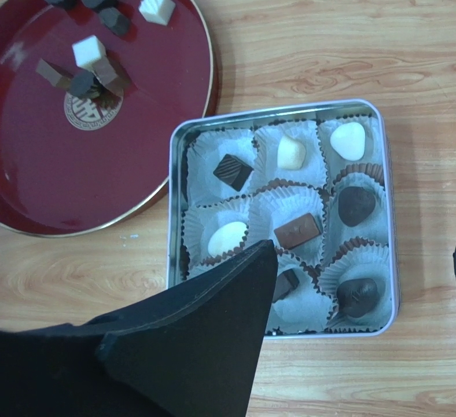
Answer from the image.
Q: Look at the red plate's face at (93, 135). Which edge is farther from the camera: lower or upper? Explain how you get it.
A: Normal (right, down, forward): [-0.47, -0.17, -0.87]
Result: upper
